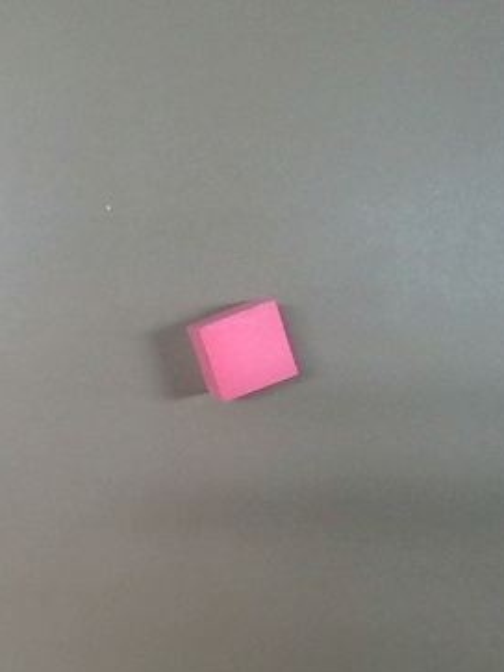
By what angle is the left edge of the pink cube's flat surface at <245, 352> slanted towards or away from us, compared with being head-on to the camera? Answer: towards by 12 degrees
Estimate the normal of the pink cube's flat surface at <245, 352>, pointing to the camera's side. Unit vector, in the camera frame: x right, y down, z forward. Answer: [0.22, 0.04, -0.97]
